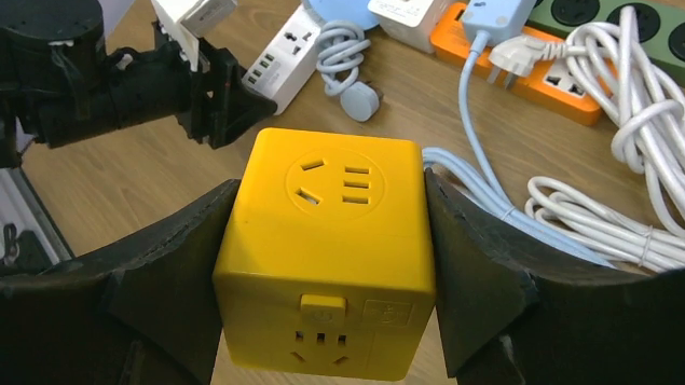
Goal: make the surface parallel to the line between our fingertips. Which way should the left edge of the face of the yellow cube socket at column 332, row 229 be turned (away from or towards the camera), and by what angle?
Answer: turn it away from the camera by 5°
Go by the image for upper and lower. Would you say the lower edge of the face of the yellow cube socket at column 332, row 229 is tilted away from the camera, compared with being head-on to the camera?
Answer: no
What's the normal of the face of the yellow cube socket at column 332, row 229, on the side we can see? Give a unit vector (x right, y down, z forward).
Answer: (0.07, -0.63, -0.77)
